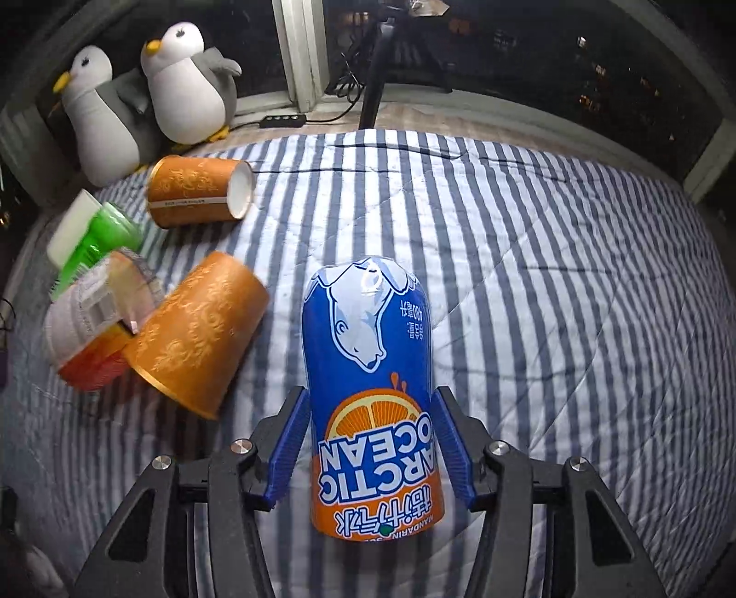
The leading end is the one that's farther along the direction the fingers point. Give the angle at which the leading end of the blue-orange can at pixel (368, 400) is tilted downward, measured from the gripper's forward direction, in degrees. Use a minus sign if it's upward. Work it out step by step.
Ends: upper (358, 257); lower (379, 540)
Axis, lower to upper (right, down, forward): [-0.07, -0.91, 0.40]
Fingers: [0.00, -0.19, 0.98]
Result: -56
